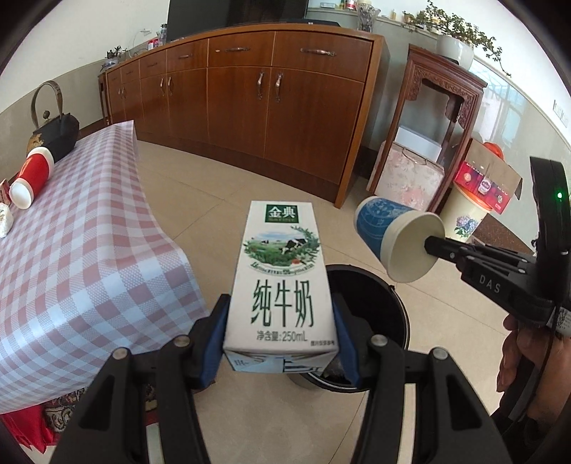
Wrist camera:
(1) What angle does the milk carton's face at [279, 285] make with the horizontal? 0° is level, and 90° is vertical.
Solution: 7 degrees.
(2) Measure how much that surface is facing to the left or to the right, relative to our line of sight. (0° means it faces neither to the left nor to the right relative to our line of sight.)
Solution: 4 degrees to the right.
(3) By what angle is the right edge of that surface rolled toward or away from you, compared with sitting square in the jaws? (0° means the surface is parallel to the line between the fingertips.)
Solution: 2 degrees away from me.
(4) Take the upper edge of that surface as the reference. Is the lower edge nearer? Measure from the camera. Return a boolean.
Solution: True
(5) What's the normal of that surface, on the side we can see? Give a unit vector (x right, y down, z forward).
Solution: [0.07, -0.79, -0.61]
